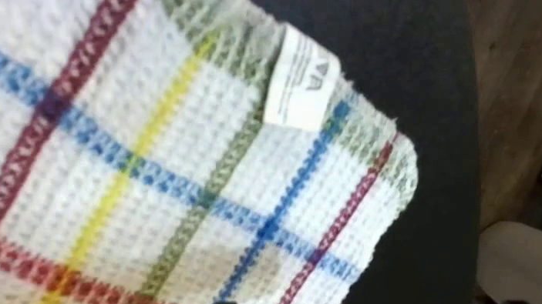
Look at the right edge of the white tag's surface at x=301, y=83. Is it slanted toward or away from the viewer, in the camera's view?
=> away
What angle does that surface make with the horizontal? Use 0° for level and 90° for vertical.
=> 8°
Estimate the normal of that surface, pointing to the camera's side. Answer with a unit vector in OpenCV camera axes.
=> (0.41, 0.28, -0.87)
